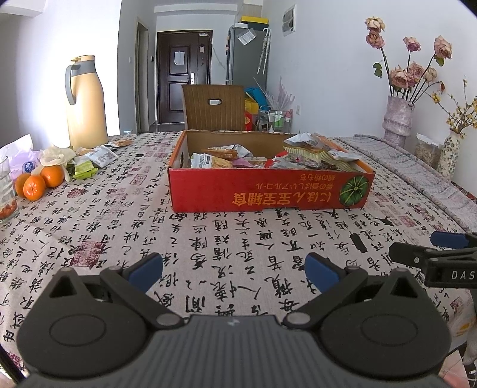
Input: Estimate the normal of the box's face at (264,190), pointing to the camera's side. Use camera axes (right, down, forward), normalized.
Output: (0.12, 0.53, -0.84)
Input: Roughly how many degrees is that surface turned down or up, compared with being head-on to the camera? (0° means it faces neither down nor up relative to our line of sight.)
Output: 32 degrees down
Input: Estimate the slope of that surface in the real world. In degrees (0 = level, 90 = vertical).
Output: 86 degrees
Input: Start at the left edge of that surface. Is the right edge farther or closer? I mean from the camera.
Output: farther
